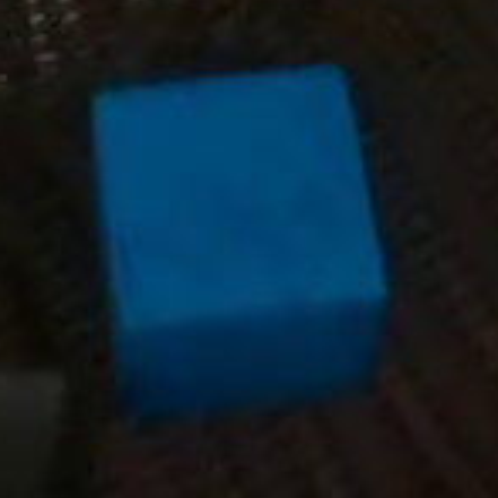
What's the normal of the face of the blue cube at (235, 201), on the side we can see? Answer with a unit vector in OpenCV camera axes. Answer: x=0.06, y=-0.39, z=-0.92
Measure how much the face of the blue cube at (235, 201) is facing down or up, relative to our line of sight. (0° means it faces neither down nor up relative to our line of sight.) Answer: up by 24°
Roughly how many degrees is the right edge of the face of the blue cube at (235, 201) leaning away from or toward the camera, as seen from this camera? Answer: away from the camera by 4°
